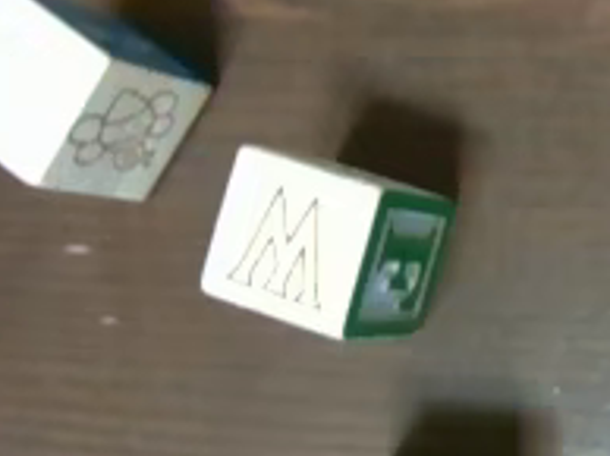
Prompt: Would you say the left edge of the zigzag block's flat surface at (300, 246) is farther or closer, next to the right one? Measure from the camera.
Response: Farther

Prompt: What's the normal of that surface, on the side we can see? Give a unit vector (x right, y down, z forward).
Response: (-0.56, -0.07, -0.83)

